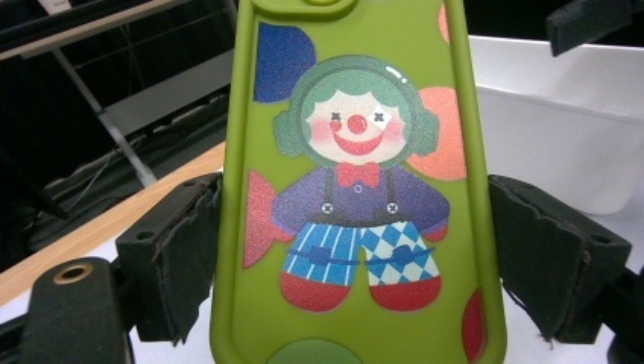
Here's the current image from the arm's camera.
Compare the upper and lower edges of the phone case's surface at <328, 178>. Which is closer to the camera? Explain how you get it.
Normal (right, down, forward): [0.00, -0.25, -0.97]
Result: lower
